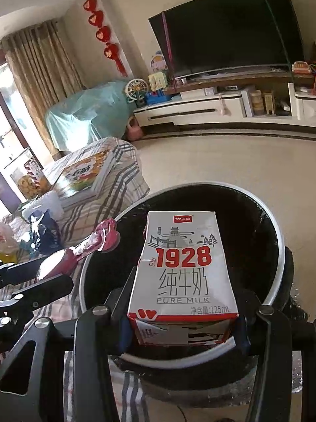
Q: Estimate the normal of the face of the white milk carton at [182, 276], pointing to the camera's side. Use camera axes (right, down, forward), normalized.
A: x=-0.09, y=-0.84, z=-0.54
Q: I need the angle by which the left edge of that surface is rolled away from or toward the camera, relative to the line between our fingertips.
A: 2 degrees away.
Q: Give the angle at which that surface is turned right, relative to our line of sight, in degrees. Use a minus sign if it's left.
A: -2
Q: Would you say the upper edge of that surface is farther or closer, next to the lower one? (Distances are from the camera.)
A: Farther.
